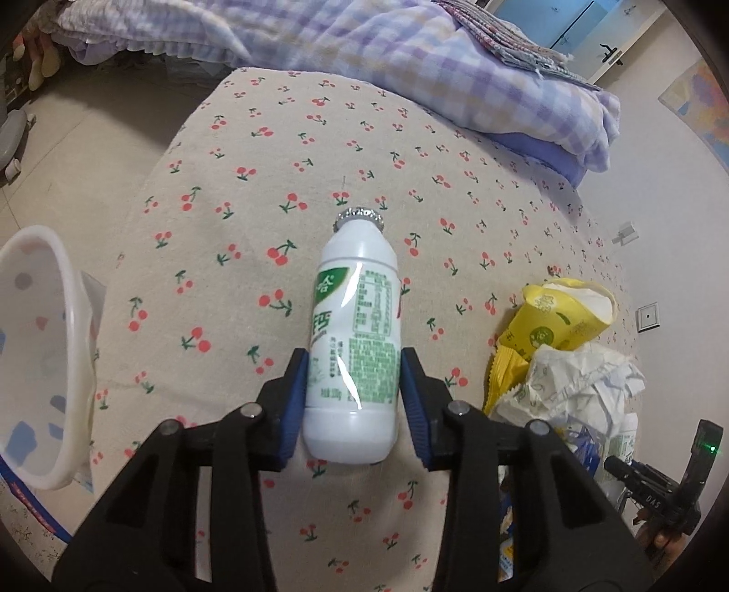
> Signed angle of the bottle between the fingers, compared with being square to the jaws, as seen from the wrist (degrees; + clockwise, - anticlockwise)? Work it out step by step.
Ends: upper 360,207; lower 353,464
Axis, lower to upper (right, down, forward): [0.01, -0.92, 0.38]
Fingers: [-0.05, -0.29, 0.95]
Result: 2
